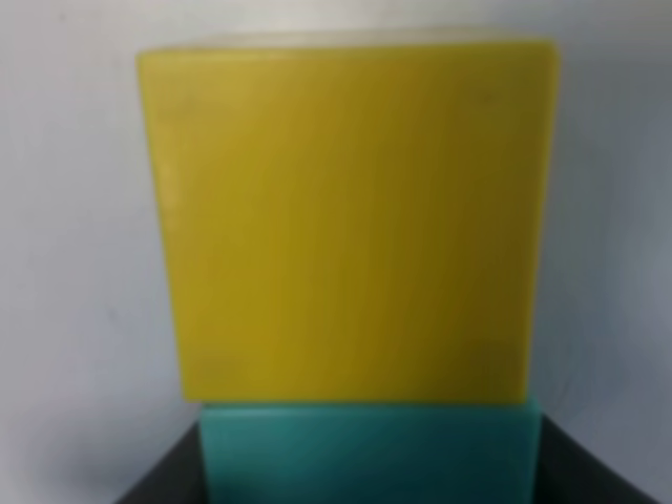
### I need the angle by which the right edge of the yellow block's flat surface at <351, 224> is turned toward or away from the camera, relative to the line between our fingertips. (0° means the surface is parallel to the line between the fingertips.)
Toward by 1°.

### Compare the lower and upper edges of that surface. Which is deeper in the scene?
Lower.

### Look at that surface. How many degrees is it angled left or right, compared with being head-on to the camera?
0°.

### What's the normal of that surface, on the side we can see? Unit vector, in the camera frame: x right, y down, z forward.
(-0.02, 0.36, -0.93)

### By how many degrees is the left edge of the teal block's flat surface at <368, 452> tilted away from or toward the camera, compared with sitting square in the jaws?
Away by 2°.

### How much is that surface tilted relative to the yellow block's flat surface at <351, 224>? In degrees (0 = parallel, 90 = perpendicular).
1°.

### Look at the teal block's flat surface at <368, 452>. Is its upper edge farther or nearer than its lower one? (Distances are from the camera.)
Nearer.

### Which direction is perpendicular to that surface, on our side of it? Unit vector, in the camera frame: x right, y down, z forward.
(-0.03, 0.34, -0.94)

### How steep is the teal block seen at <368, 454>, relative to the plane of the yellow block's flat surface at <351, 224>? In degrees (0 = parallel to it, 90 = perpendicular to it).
1°.

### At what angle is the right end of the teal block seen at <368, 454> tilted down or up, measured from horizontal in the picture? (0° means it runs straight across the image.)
Up by 1°.

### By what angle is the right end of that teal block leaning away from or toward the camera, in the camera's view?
0°.

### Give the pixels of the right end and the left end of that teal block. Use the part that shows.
<544, 452> and <198, 456>

